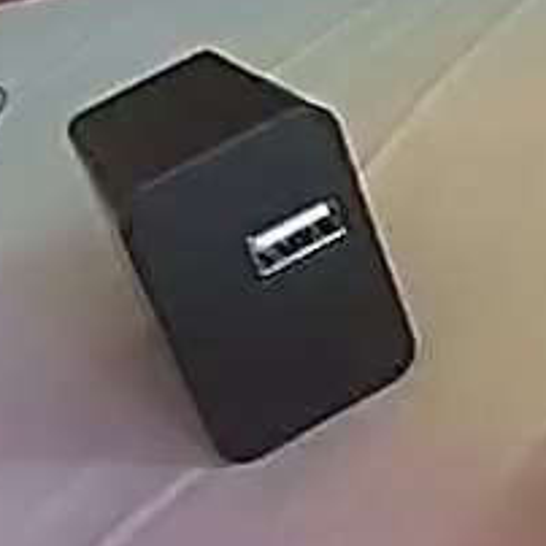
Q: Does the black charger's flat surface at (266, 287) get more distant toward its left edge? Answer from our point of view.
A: No.
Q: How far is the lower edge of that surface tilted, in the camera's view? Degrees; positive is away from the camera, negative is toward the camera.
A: 18
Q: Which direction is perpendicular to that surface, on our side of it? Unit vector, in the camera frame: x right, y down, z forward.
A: x=0.26, y=0.28, z=-0.92
